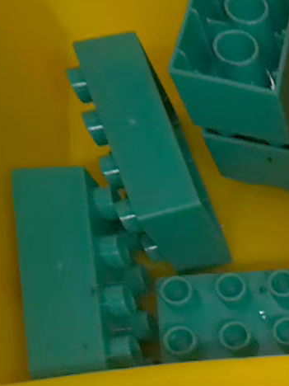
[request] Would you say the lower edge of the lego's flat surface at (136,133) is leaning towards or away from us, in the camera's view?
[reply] Towards us.
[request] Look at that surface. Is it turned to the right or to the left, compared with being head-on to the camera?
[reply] To the left.
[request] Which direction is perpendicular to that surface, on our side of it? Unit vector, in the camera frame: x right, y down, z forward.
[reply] (-0.33, -0.56, -0.76)
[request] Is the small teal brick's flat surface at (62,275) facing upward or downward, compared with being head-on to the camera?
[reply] Upward.
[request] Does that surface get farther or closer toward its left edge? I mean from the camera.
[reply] Farther.
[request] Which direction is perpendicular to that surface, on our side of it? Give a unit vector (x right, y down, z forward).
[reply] (-0.32, -0.55, -0.77)
